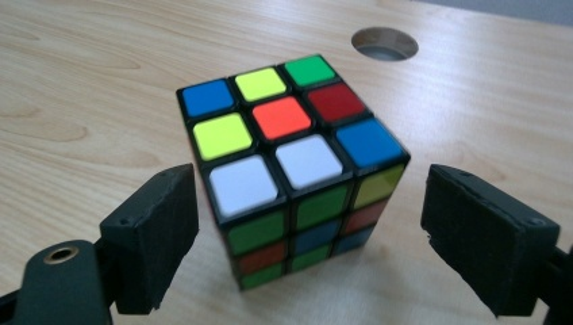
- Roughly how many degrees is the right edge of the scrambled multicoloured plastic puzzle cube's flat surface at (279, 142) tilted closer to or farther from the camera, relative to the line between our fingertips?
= Closer to the camera by 1 degree.
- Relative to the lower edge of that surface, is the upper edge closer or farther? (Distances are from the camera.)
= Farther.
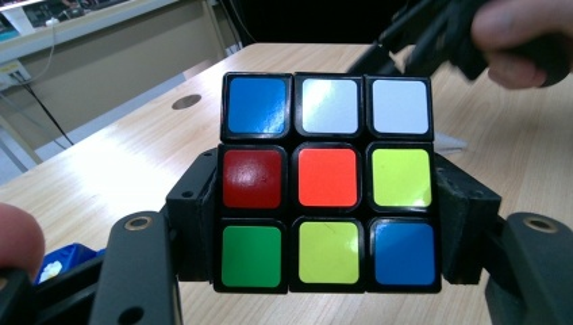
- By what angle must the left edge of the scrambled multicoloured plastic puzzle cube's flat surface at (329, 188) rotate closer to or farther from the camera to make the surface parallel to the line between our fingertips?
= Turn it closer to the camera by 1 degree.
